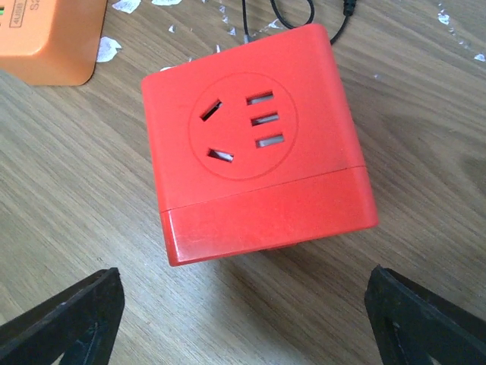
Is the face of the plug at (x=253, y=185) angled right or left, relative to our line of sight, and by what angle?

left by 10 degrees

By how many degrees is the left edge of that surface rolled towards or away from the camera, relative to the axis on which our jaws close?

away by 11 degrees

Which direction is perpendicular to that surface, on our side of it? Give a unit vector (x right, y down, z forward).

x=-0.21, y=-0.14, z=-0.97

